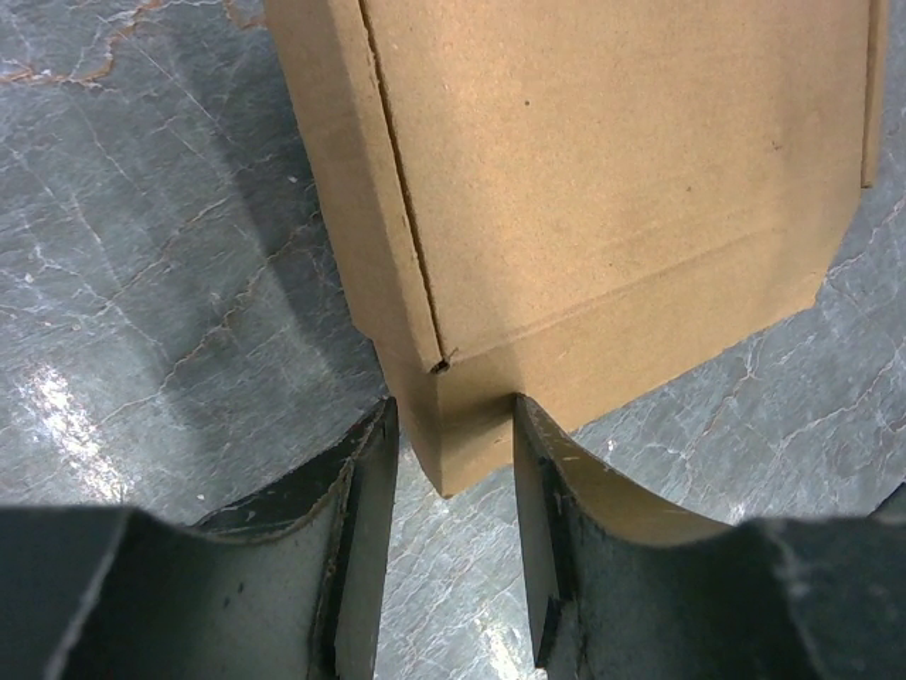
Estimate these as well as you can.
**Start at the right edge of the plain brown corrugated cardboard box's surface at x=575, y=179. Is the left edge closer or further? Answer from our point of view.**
Closer.

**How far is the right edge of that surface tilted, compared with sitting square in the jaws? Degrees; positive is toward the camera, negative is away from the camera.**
-29

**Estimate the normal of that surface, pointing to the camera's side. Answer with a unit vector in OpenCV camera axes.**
(0.48, 0.24, -0.84)

